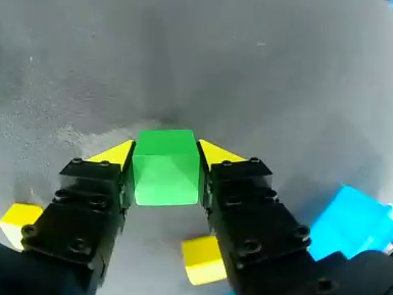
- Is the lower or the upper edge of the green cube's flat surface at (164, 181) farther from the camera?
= lower
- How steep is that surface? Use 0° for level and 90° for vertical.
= 5 deg
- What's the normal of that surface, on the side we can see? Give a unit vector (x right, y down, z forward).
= (0.08, 0.41, -0.91)
